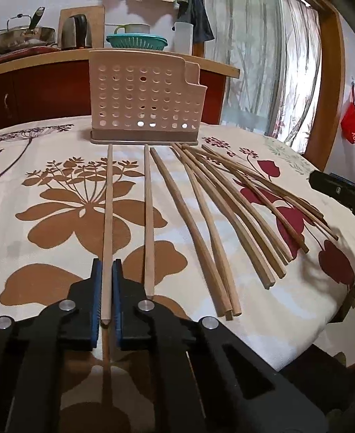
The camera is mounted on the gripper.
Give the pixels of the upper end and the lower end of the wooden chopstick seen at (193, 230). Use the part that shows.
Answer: (151, 149) and (225, 314)
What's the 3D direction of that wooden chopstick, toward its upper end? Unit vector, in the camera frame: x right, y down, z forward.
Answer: [-0.29, -0.66, 0.69]
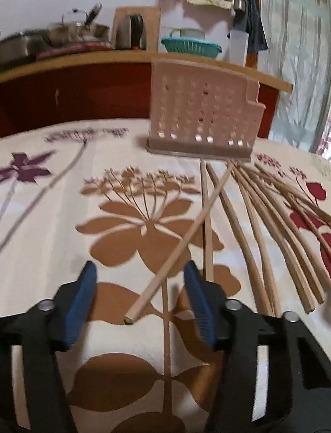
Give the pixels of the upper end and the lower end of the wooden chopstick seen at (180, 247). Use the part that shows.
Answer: (230, 168) and (125, 322)
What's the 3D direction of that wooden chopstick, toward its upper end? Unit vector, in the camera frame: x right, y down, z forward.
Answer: [0.48, -0.54, 0.69]
